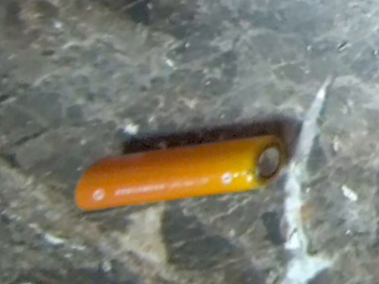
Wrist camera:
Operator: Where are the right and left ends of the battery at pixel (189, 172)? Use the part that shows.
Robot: (284, 160) and (76, 187)
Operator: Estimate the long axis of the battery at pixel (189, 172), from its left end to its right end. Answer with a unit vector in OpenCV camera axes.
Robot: (0.72, 0.03, -0.69)
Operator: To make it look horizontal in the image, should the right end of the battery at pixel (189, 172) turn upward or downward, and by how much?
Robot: Turn it 7° down
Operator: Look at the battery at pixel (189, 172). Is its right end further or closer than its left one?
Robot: Closer
